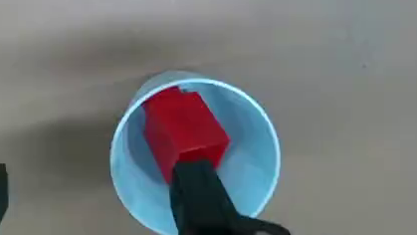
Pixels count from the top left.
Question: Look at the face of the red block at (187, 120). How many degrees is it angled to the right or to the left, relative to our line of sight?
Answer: 9° to the right

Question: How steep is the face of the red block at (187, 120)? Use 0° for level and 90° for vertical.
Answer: 60°

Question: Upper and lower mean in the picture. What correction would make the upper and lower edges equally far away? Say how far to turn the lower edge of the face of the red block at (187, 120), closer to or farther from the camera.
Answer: turn it 44° farther from the camera

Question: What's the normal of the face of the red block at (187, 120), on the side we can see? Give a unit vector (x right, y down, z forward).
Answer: [0.15, -0.70, -0.70]

